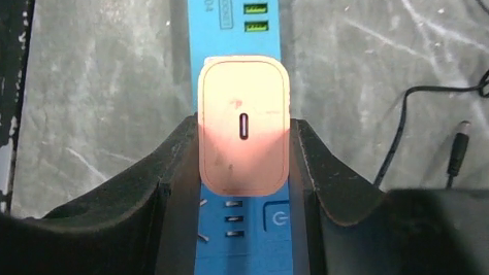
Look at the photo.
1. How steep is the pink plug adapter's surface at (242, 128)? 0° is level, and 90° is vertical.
1 deg
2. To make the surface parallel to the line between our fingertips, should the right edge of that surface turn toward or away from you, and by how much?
Turn it 1 deg toward me
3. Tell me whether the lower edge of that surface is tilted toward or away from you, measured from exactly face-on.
Away
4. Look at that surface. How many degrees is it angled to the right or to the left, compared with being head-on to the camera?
3 deg left
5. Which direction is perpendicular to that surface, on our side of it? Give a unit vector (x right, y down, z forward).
[-0.05, 0.20, -0.98]
